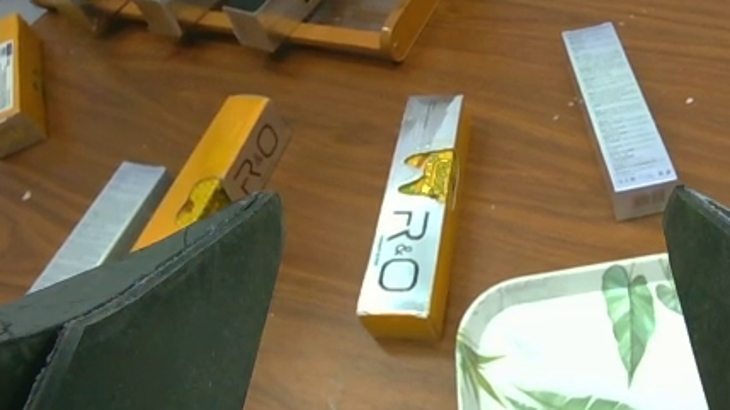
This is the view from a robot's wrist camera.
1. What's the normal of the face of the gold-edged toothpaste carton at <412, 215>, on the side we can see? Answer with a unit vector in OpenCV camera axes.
x=-0.29, y=-0.55, z=-0.78
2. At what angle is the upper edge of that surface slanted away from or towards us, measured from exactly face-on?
away from us by 34 deg
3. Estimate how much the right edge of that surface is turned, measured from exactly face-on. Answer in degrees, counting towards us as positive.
16
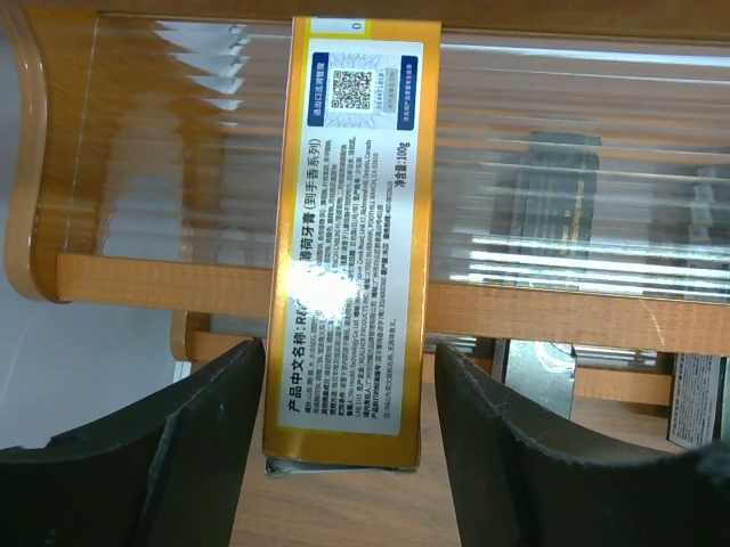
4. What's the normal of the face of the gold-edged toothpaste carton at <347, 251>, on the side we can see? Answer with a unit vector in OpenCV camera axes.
x=-0.05, y=-0.07, z=-1.00
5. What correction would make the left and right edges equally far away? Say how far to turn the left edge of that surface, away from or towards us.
turn it towards us by 5 deg
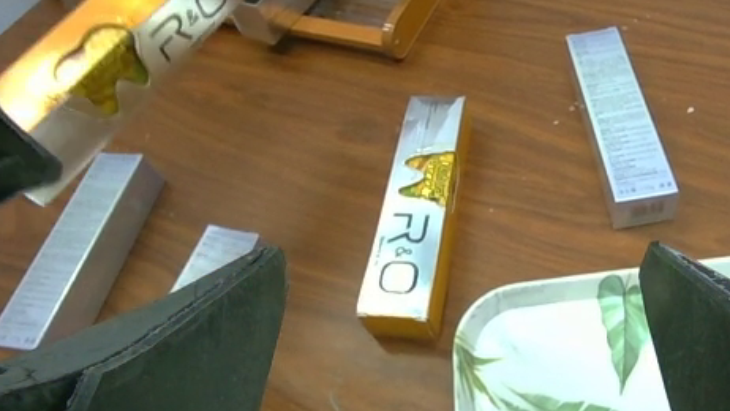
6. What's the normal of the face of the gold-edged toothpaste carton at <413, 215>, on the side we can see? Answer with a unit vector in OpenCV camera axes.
x=-0.27, y=-0.53, z=-0.80
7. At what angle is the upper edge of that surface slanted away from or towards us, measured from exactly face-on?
away from us by 32 deg
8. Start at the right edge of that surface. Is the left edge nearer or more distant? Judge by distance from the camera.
more distant
